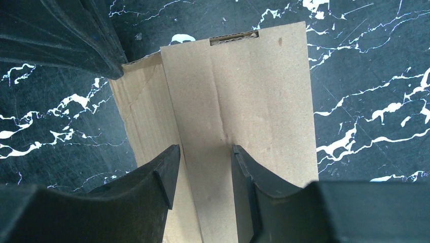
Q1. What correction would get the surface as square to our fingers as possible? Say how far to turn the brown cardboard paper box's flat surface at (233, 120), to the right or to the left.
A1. turn it to the left by 3°

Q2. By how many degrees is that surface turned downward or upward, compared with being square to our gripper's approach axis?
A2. upward by 37°

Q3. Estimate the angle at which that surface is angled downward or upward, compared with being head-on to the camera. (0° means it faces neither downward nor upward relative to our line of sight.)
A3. downward by 12°

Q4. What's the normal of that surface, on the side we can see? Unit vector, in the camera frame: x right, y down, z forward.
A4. (0.06, 0.22, -0.97)

